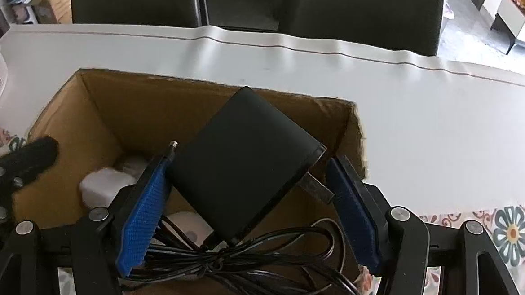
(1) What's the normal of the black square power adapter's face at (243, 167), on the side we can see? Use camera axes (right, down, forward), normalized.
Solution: x=-0.12, y=-0.15, z=-0.98
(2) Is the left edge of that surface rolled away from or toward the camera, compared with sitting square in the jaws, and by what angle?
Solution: Away from the camera by 10 deg.
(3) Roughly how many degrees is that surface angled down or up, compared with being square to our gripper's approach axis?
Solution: Up by 36 deg.
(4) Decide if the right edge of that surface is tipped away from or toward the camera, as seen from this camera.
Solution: Toward the camera.
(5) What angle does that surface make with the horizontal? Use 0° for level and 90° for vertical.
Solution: 22 deg.
